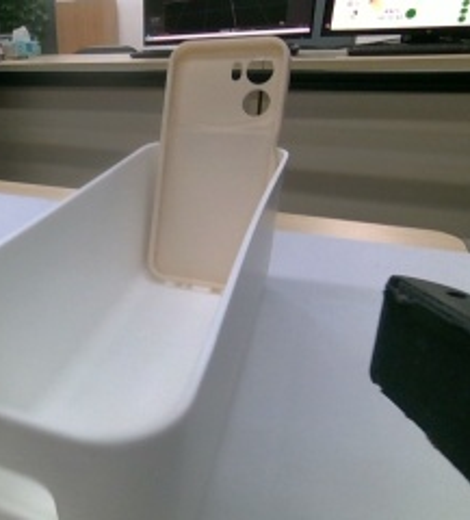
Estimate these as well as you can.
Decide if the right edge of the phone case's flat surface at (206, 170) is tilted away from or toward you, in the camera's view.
toward me
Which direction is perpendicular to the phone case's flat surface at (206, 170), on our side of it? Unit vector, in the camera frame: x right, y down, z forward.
[-0.08, 0.08, -0.99]
